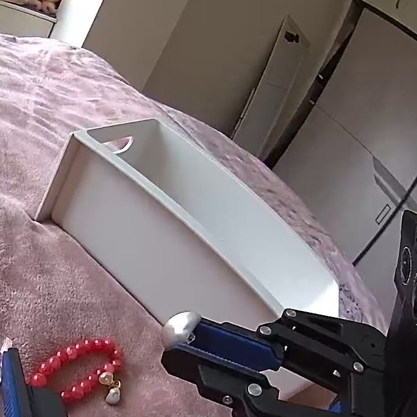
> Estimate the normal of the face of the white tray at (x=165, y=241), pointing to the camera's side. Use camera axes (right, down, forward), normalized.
[-0.33, 0.31, -0.89]
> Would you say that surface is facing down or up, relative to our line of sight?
Down
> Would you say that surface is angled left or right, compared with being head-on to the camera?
Left
